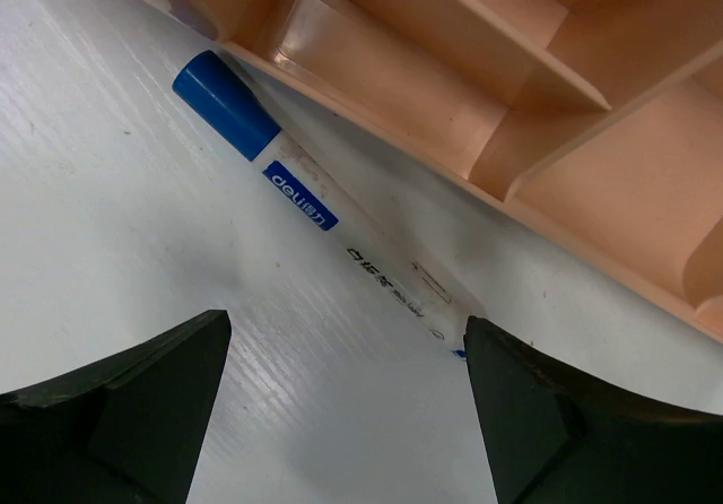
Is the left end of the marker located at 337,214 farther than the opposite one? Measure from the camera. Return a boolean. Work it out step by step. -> Ends: left 186,64; right 473,349
Axis, right to left (right, down, forward): (-0.68, -0.66, -0.31)
Result: False
